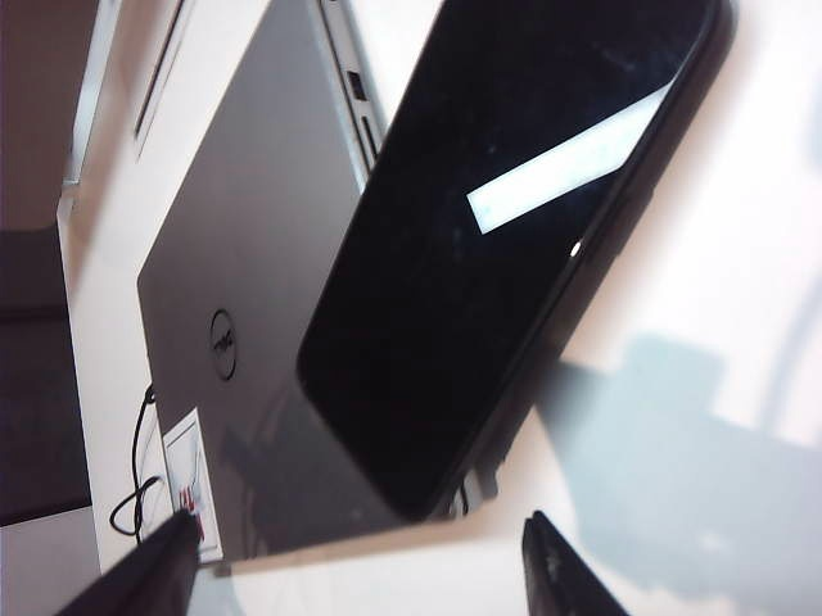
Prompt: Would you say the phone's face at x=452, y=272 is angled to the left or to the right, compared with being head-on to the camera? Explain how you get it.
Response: Normal (right, down, forward): [-0.68, -0.05, -0.73]
Result: to the left

